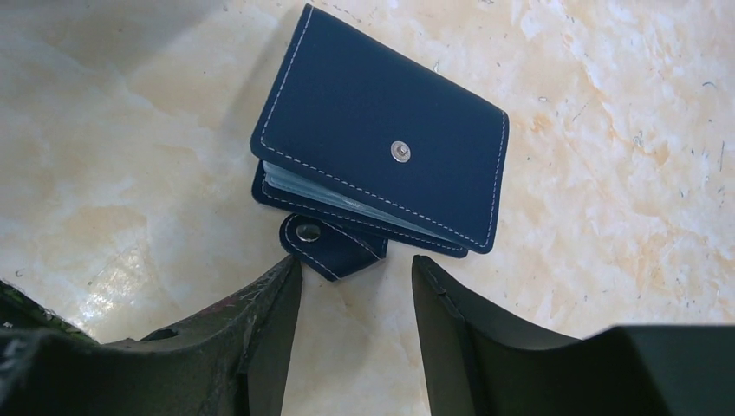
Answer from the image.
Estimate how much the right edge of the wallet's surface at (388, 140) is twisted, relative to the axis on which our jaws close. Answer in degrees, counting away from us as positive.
26
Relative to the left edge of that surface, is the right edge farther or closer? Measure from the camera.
farther
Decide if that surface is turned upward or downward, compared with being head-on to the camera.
up
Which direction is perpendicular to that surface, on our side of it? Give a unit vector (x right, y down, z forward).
(0.44, -0.22, -0.87)
